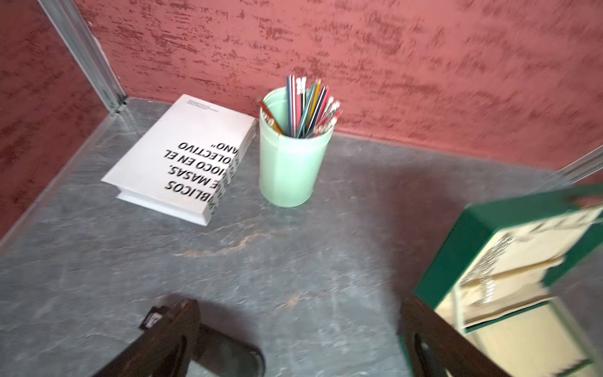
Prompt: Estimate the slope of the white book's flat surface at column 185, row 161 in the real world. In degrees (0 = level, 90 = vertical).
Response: 2 degrees

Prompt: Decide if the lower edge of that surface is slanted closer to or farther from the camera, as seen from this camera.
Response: closer

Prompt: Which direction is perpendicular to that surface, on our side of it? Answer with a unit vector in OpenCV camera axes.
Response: [0.19, -0.55, -0.82]

